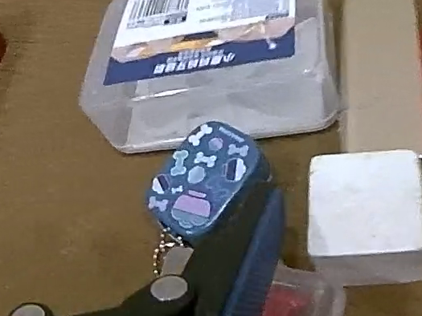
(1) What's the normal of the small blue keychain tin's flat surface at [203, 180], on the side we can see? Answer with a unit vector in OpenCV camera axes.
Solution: (-0.31, -0.47, -0.83)
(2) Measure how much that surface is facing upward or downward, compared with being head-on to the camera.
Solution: up by 27°
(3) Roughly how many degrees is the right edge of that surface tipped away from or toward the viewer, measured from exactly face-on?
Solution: toward by 21°
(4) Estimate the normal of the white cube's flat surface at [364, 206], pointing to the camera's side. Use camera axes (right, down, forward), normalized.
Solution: (-0.34, -0.47, -0.82)
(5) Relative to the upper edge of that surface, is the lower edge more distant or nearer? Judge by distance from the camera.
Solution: nearer
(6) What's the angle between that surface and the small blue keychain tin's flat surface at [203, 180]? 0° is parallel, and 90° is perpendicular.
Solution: 1°
